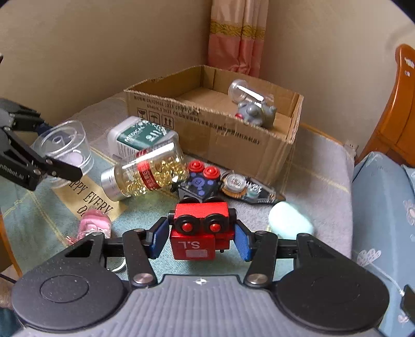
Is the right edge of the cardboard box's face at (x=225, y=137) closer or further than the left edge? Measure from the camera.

closer

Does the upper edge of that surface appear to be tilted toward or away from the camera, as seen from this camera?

toward

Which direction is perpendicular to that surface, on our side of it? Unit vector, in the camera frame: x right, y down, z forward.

[-0.46, 0.56, -0.69]

